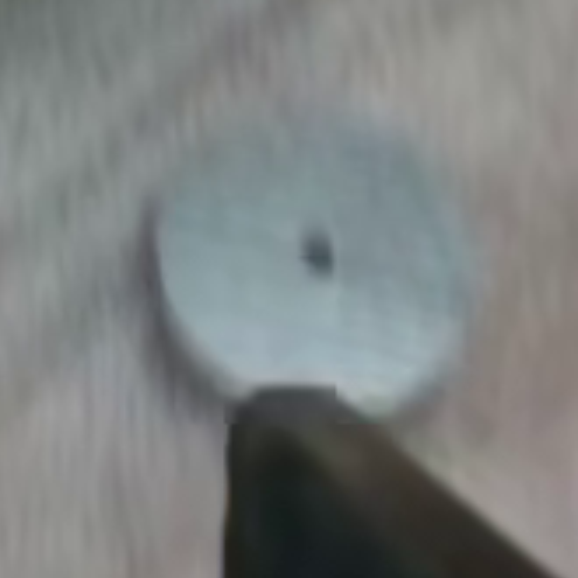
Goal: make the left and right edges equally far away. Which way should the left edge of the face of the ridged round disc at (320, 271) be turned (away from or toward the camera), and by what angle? Turn it away from the camera by 4 degrees
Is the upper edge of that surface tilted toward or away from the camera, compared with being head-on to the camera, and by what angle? Away from the camera by 15 degrees
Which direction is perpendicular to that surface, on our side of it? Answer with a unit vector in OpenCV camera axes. x=0.05, y=-0.25, z=-0.97
